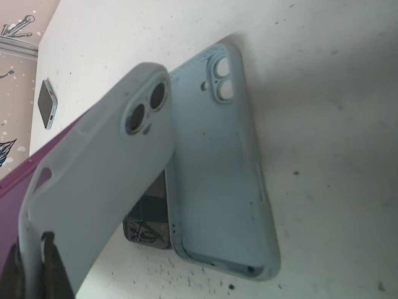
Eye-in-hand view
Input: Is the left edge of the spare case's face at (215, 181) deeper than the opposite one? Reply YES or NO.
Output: YES
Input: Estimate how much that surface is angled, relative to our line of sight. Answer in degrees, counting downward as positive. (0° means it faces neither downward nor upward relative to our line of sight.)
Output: -4
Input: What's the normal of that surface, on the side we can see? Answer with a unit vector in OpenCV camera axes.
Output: (-0.70, -0.10, -0.71)
